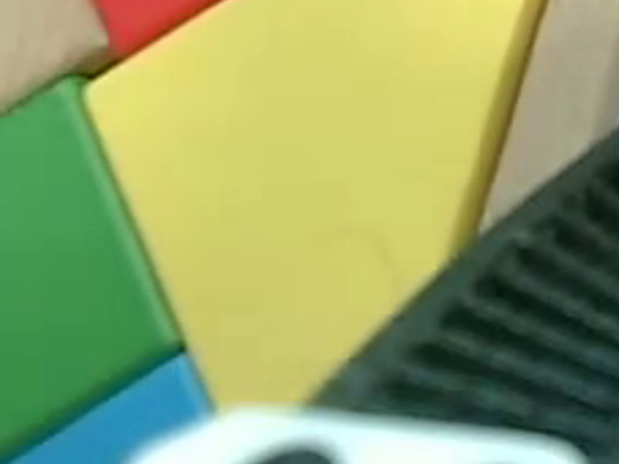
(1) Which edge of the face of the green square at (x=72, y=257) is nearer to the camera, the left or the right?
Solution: right
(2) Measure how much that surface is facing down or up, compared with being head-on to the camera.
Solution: up by 2 degrees
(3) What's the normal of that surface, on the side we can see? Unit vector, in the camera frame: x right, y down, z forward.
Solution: [-0.45, -0.03, -0.89]
